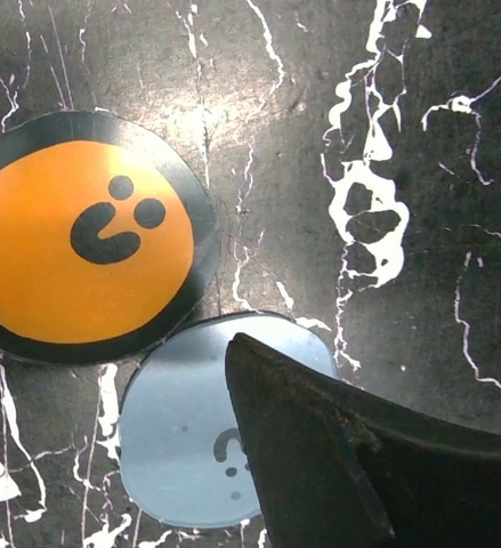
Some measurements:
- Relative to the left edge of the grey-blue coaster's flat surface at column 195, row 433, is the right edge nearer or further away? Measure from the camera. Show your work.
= Normal (right, down, forward): (0.32, 0.28, -0.90)
Result: further away
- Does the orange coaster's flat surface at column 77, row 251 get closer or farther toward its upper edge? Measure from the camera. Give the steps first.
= Normal (right, down, forward): (0.33, 0.29, -0.90)
Result: closer
